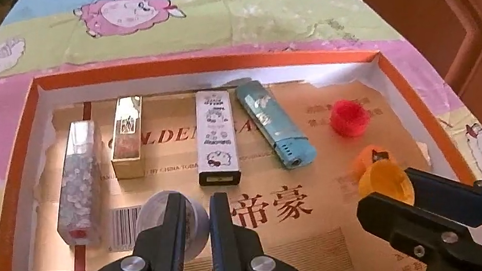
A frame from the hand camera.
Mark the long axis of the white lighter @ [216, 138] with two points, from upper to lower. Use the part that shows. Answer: [212, 90] and [219, 186]
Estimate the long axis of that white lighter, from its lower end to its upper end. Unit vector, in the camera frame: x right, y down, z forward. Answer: [-0.11, -0.72, 0.69]
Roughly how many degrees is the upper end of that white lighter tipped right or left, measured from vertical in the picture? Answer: Left by 4 degrees.
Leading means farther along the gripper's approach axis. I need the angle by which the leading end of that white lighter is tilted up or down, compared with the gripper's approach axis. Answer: Up by 28 degrees.
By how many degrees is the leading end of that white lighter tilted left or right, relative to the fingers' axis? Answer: Left by 1 degree.
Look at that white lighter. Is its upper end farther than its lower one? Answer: Yes.
